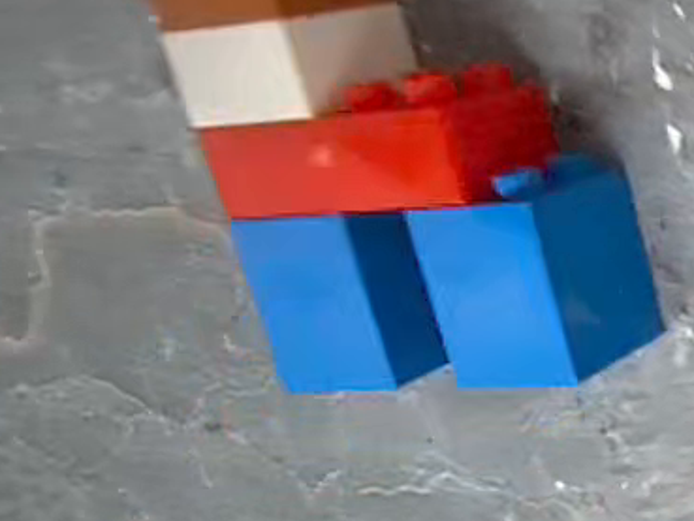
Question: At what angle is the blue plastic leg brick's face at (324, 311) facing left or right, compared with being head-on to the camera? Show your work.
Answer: Normal (right, down, forward): [-0.68, 0.30, -0.66]
Result: 47 degrees left

